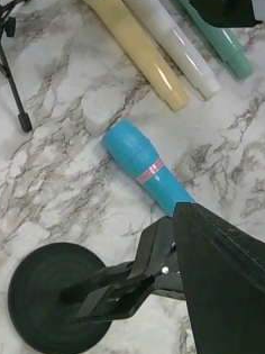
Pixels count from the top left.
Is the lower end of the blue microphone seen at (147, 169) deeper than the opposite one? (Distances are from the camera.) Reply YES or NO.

YES

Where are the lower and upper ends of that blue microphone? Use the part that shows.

(184, 210) and (111, 128)

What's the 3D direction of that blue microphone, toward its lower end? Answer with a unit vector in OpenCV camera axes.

(0.65, 0.73, 0.18)

